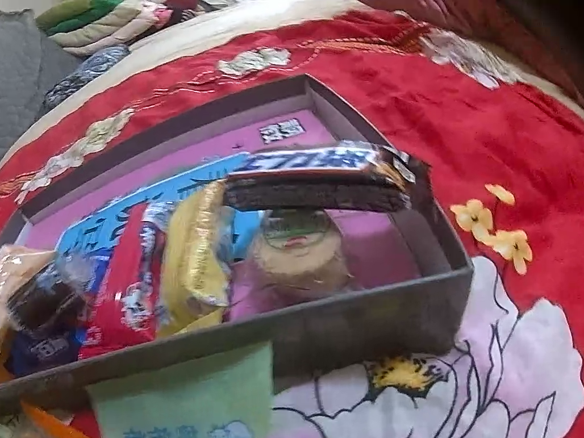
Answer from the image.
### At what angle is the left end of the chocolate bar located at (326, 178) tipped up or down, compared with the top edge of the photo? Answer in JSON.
{"direction": "down", "degrees": 2}

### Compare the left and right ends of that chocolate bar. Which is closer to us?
right

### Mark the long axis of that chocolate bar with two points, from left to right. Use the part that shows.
(222, 188) and (429, 180)

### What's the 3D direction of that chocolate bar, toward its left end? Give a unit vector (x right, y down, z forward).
[-0.96, 0.08, 0.28]

